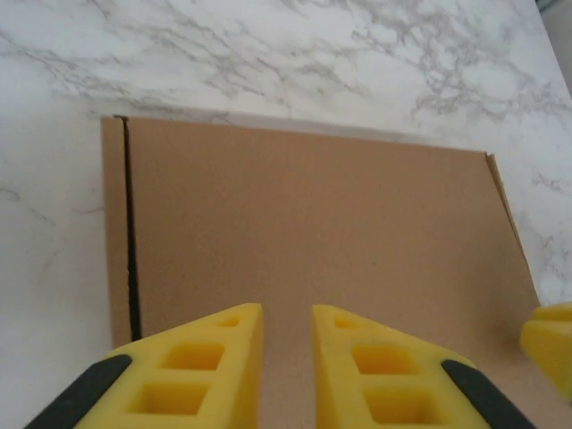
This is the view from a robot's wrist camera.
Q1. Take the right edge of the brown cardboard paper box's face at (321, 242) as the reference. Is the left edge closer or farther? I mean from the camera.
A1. closer

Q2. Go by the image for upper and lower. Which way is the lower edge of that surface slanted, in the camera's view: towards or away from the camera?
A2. towards the camera

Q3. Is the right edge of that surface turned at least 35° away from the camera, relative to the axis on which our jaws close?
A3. no

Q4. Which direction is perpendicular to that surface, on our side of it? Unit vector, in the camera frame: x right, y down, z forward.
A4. [0.42, -0.28, -0.87]

